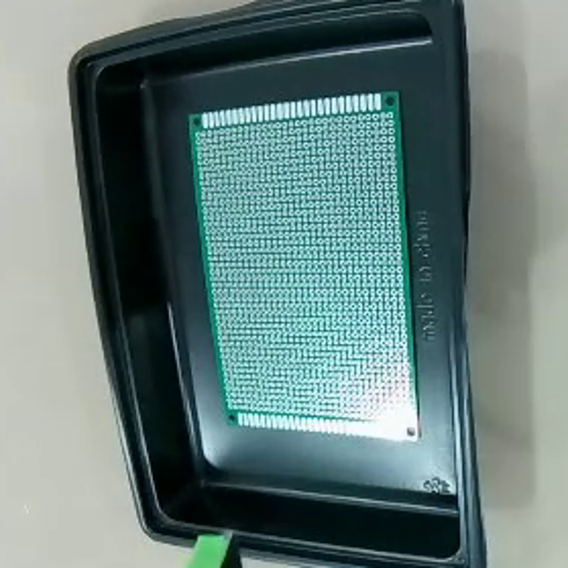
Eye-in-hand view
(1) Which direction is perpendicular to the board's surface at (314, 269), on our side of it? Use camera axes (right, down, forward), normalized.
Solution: (-0.45, 0.22, -0.86)
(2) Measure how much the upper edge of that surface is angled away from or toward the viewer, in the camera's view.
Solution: 13 degrees toward the viewer.
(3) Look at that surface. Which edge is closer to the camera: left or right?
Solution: The right edge.
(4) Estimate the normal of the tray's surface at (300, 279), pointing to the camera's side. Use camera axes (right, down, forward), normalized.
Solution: (-0.45, 0.22, -0.87)
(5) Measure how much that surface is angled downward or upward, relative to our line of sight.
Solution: 14 degrees downward.
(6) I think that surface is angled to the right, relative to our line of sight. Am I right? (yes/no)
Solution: No.
